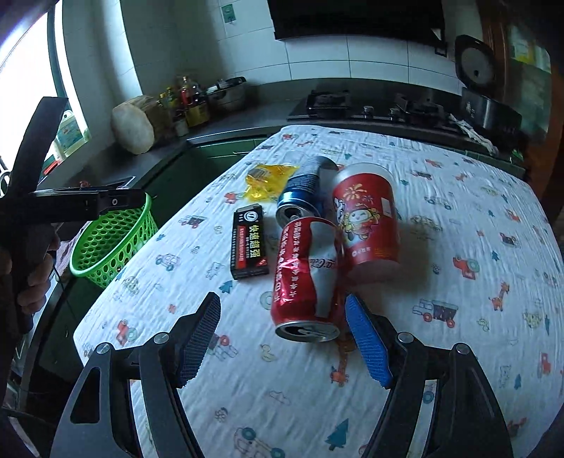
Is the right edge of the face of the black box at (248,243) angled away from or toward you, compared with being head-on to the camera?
toward
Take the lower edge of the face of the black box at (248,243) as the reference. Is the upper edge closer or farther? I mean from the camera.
farther
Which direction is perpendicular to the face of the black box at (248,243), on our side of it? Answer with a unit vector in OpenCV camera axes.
[-0.15, -0.71, -0.69]
